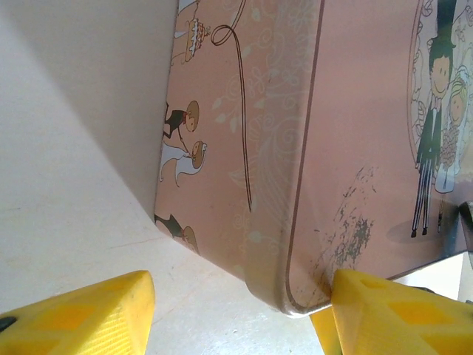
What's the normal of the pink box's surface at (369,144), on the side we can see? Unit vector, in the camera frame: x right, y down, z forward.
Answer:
(0.62, 0.11, -0.78)
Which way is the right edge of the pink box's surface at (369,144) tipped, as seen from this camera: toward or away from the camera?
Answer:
away from the camera
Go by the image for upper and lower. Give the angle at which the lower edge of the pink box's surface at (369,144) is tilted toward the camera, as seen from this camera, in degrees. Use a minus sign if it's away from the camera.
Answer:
-5
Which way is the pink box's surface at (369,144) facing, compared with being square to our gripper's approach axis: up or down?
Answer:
up
